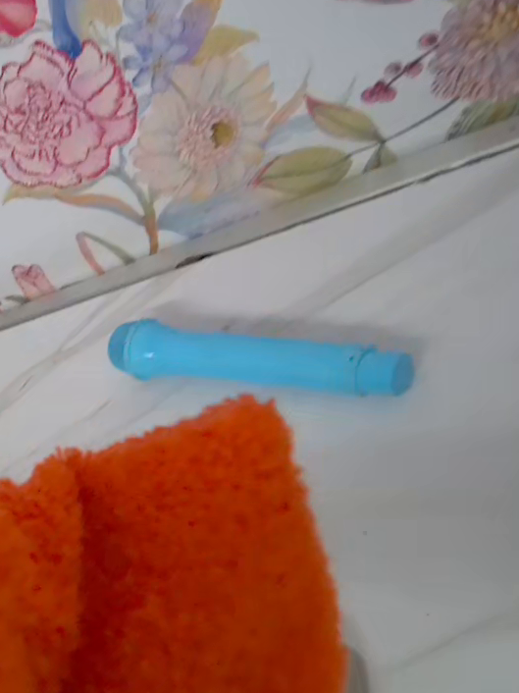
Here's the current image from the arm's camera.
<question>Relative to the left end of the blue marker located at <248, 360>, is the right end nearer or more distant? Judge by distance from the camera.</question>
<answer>Nearer</answer>
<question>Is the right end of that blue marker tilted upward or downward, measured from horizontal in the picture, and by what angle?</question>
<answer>Down by 6°</answer>
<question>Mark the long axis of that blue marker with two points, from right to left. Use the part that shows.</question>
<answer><413, 377> and <109, 344></answer>
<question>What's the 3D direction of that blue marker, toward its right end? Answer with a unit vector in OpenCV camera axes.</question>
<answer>x=0.85, y=0.12, z=-0.51</answer>
